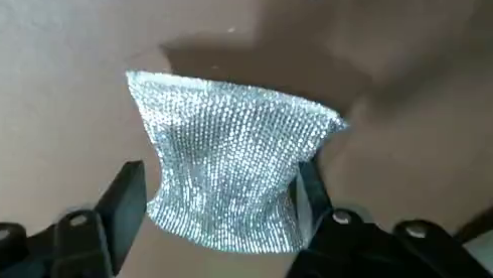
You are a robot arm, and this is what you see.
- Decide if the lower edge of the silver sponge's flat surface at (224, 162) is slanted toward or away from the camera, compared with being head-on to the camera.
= Away.
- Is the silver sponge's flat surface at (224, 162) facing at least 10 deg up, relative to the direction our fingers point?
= No.
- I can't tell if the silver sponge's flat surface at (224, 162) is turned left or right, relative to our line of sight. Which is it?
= Left.
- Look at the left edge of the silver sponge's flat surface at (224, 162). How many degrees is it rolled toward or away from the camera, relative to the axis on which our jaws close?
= Away by 5 deg.
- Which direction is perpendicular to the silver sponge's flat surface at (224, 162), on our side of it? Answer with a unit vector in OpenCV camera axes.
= (-0.09, 0.63, -0.77)
